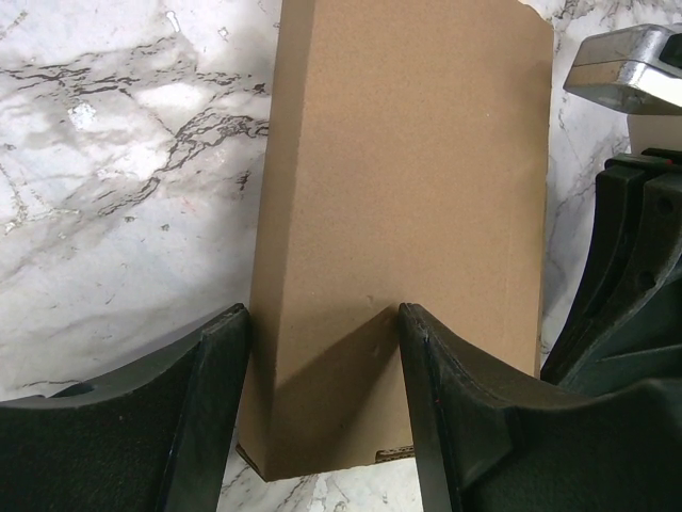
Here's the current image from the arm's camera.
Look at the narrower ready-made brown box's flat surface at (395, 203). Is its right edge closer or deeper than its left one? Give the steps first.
Normal (right, down, forward): x=0.50, y=0.01, z=-0.86
Result: deeper
